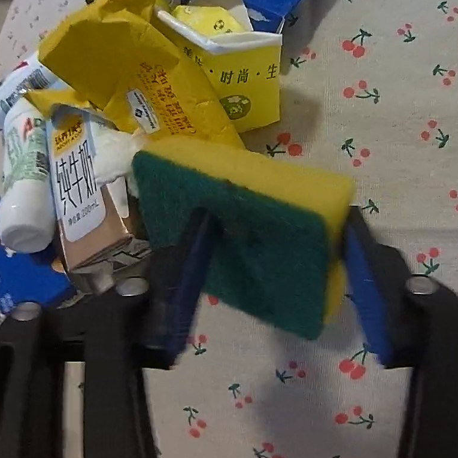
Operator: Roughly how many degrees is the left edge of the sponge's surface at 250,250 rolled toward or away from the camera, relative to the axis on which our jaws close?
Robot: 27° away from the camera.
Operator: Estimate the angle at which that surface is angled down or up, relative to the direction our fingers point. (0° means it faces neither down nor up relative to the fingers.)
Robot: 7° down.
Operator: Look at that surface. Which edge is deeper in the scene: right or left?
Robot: The left edge.
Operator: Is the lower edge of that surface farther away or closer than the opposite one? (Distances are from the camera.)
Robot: Farther away.
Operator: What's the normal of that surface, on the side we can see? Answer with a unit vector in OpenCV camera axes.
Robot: [-0.55, 0.54, -0.64]
